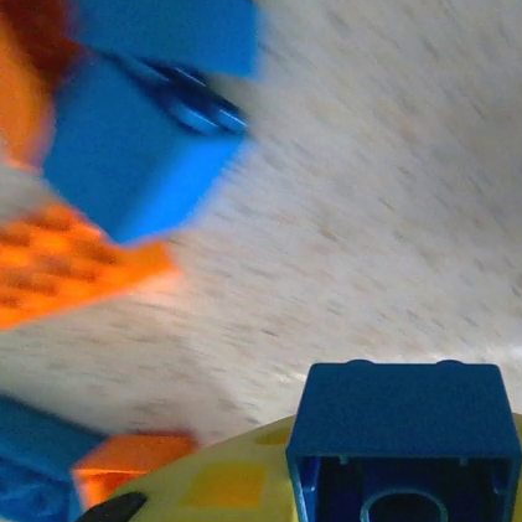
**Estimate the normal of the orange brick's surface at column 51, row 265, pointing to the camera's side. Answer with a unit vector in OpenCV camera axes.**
x=-0.45, y=0.26, z=-0.85

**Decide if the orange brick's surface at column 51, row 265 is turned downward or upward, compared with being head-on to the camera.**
downward

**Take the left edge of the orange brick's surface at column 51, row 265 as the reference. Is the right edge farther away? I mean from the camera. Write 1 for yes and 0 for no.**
0

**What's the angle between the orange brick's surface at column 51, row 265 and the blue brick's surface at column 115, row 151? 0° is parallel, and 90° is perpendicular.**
1 deg

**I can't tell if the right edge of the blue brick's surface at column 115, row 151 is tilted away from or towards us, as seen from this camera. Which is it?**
towards us

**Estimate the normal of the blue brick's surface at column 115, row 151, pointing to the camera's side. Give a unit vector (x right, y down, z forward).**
x=-0.45, y=0.27, z=-0.85

